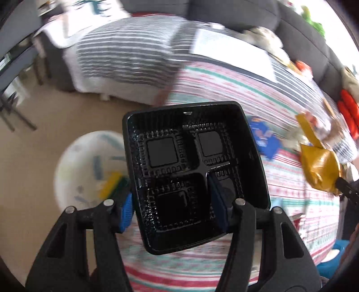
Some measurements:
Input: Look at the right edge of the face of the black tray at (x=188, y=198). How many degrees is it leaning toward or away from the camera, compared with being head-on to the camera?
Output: Away by 11 degrees
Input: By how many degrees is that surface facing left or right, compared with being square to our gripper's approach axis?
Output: Right by 5 degrees
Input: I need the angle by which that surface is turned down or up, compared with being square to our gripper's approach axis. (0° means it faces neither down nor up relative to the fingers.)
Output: Up by 31 degrees
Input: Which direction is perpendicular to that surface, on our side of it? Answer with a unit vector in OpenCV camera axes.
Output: (0.13, -0.24, -0.96)
